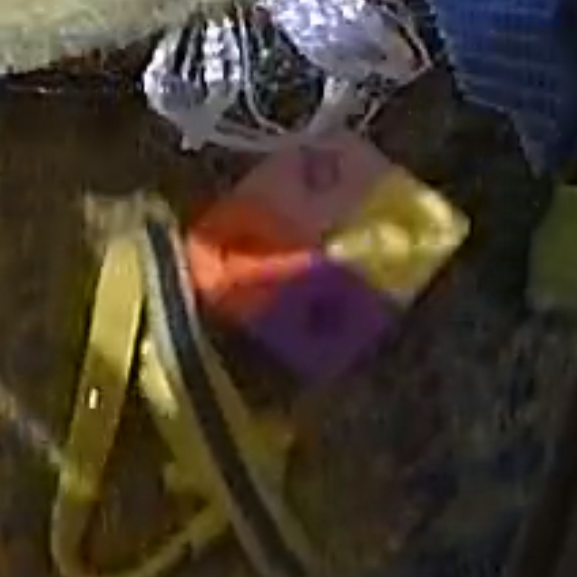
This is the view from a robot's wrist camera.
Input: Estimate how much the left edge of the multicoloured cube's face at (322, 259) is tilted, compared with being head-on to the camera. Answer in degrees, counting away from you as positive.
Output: -14
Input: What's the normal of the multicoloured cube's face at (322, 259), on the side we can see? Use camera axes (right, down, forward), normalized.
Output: [0.22, 0.00, -0.98]
